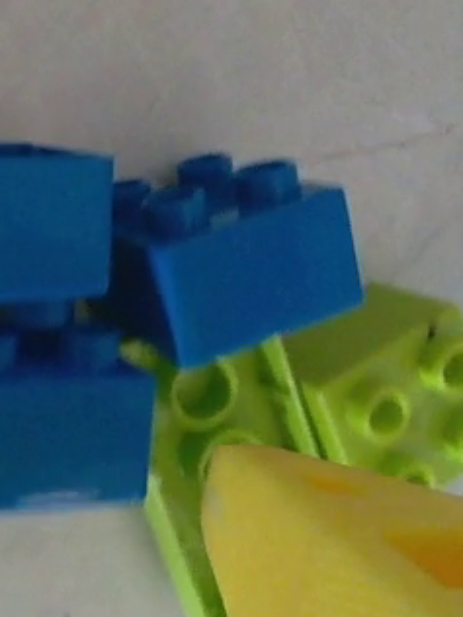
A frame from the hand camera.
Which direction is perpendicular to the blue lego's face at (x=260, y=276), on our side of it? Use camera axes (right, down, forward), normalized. (0.55, 0.19, -0.81)
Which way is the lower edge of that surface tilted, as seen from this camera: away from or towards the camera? Away
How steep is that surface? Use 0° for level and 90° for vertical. 4 degrees
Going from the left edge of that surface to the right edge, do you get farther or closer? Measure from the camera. Farther
